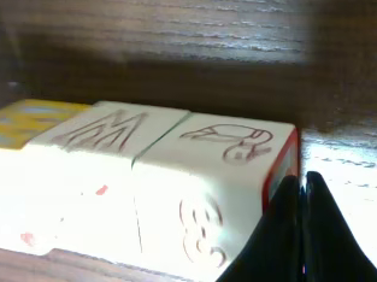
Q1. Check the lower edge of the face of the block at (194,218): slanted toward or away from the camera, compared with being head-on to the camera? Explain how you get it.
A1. Normal (right, down, forward): (-0.45, 0.38, -0.81)
Result: away

